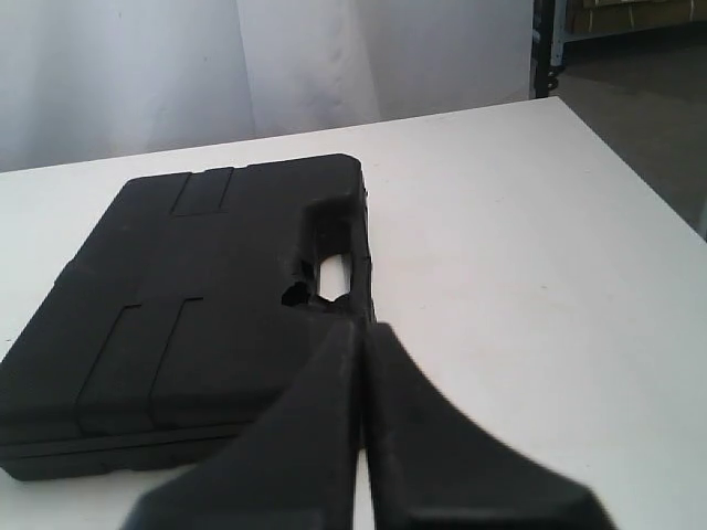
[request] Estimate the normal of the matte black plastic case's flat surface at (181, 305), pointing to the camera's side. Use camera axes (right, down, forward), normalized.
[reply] x=-0.11, y=-0.80, z=-0.59
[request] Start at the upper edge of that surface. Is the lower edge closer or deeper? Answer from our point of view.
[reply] closer
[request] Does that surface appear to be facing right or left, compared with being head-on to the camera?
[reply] left
